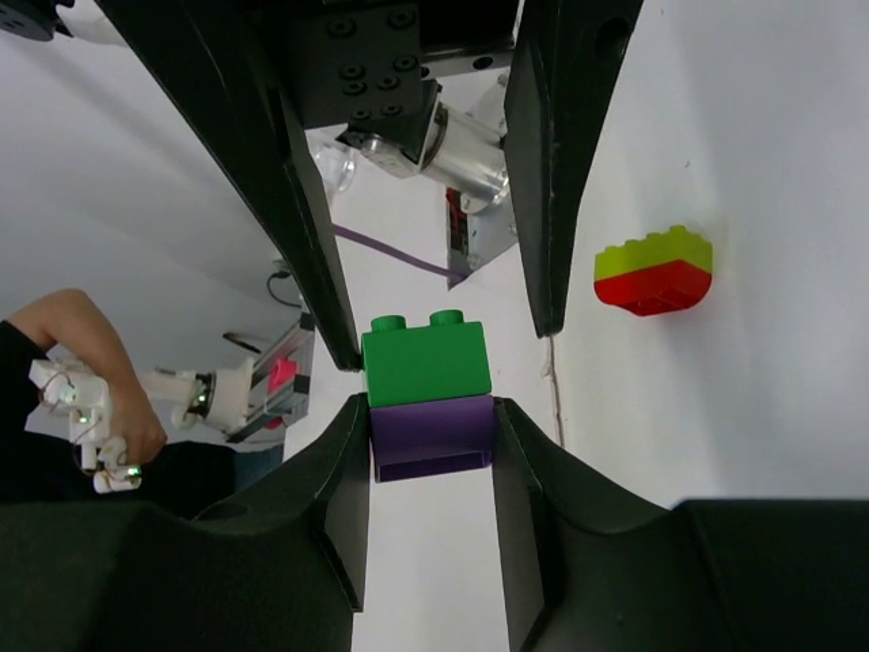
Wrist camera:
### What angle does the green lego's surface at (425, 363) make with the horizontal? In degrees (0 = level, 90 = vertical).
61 degrees.

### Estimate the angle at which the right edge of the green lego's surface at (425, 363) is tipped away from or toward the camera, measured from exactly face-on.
4 degrees away from the camera.

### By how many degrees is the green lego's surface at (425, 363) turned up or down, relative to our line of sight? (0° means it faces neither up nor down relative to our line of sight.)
10 degrees up.

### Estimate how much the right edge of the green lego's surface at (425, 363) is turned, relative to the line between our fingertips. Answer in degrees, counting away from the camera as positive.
6

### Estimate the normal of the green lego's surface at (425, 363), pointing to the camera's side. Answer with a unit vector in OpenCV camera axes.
x=0.09, y=-0.23, z=-0.97

